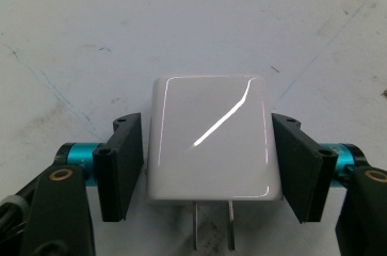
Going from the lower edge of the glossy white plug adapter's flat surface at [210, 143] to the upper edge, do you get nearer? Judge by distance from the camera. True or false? false
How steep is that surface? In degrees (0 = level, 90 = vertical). 3°
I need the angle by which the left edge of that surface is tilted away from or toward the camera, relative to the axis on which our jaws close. 1° away
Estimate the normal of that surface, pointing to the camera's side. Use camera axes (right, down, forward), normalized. [0.03, -0.33, -0.94]
